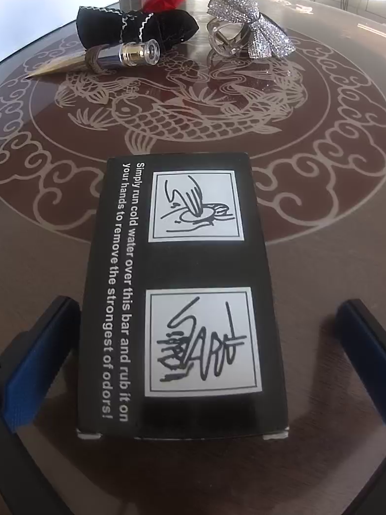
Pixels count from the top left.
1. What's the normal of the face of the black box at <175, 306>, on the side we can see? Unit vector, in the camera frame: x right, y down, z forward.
(-0.02, -0.45, -0.89)
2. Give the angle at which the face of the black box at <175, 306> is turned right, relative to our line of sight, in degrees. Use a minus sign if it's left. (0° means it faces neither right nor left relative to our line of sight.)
-4
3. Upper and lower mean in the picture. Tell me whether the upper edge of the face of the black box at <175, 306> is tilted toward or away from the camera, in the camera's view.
Away
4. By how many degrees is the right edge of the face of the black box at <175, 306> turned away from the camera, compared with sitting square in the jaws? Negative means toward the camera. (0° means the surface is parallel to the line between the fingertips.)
1
